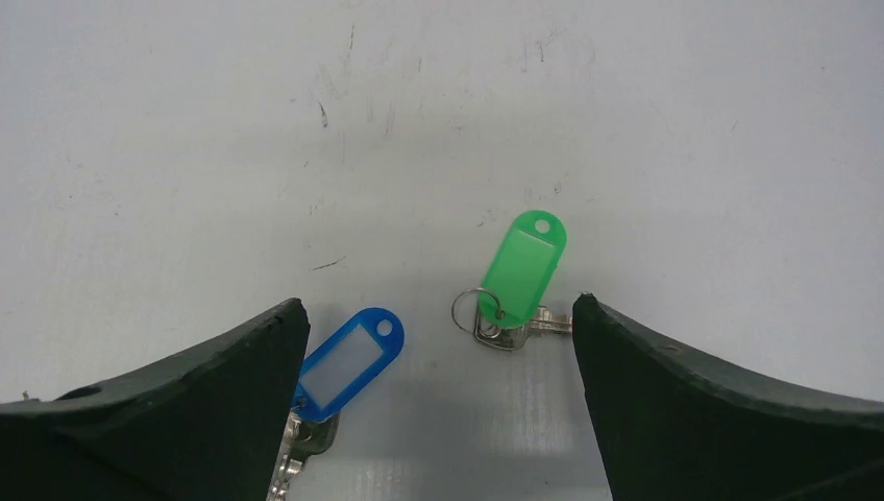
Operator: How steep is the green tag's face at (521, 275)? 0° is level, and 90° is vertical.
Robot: 4 deg
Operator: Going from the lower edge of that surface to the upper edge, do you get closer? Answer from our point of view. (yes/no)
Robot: No
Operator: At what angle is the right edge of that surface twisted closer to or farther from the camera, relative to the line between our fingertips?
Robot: 7 deg closer
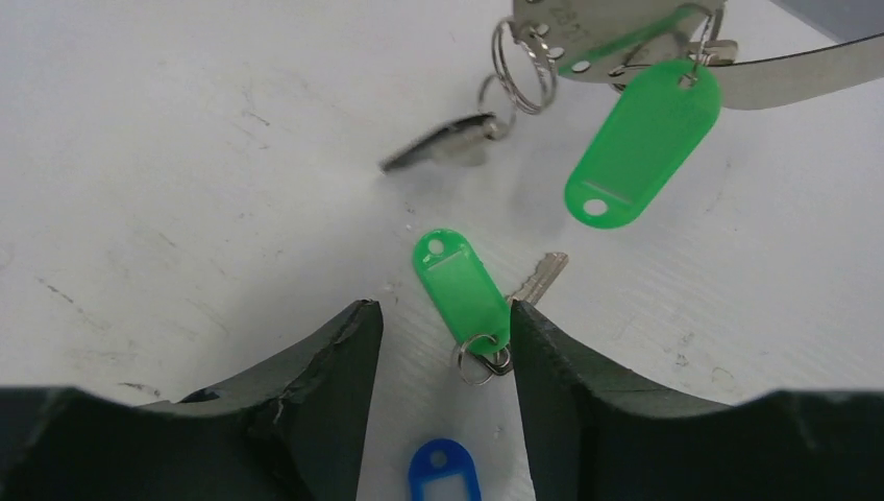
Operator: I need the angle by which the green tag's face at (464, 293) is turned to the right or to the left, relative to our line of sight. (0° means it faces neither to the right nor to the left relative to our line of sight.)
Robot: 5 deg right
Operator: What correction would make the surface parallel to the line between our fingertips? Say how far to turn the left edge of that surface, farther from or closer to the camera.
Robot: Turn it 3 deg farther from the camera
